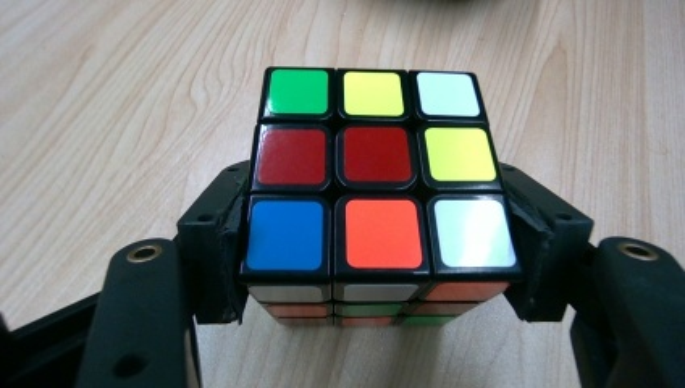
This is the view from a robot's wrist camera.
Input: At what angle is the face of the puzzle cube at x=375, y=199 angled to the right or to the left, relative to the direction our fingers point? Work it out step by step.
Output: Normal (right, down, forward): [0.01, -0.45, -0.89]
Fingers: [0.00, -0.30, 0.95]
Result: to the right by 1°
